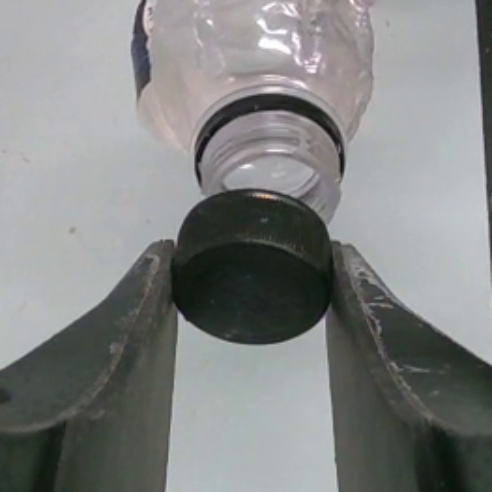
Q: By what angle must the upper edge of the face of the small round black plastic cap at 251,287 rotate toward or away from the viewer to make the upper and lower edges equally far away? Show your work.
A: Normal (right, down, forward): x=-0.09, y=0.65, z=-0.75
Result: Turn it 44° away from the viewer
